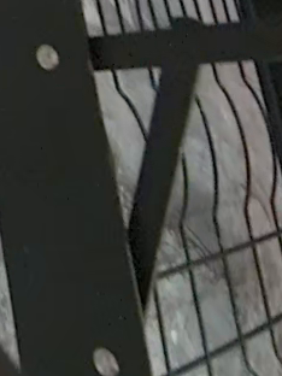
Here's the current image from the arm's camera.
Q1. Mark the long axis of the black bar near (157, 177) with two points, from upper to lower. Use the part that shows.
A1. (180, 59) and (132, 301)

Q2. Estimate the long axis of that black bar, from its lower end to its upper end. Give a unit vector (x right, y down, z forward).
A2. [0.25, -0.94, -0.24]

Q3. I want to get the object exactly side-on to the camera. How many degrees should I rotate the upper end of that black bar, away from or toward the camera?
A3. Turn it 13 deg away from the camera

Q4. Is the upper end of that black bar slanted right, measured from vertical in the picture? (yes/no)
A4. Yes

